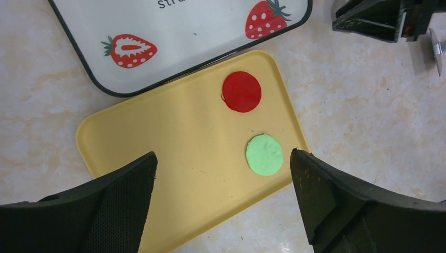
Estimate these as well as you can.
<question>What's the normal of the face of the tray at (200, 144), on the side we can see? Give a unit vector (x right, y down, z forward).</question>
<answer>[0.23, 0.04, -0.97]</answer>
